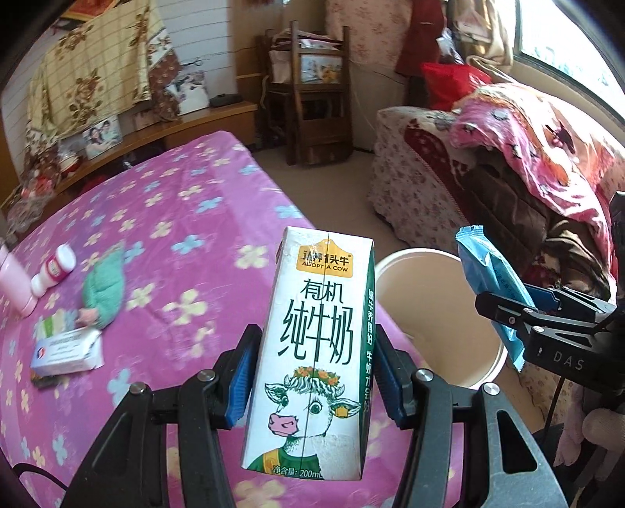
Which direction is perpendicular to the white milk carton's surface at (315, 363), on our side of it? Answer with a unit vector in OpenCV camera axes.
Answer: [0.05, -0.56, -0.83]
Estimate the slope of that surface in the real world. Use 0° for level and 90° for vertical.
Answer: 10 degrees
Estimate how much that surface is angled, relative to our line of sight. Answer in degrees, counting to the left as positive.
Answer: -4
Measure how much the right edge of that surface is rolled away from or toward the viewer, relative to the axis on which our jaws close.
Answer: away by 2 degrees
